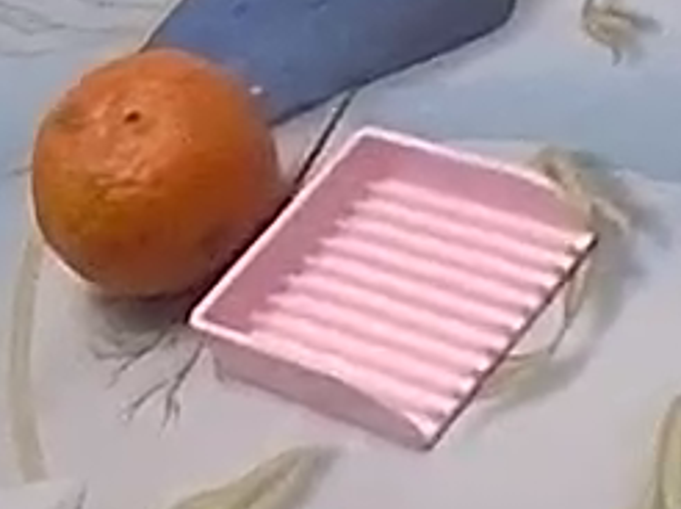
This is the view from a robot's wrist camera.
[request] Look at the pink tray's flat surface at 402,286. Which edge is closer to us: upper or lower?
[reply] The lower edge.
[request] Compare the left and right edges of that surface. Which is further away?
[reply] The left edge.
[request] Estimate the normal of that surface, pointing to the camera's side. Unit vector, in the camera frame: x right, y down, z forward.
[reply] (-0.36, -0.67, -0.65)
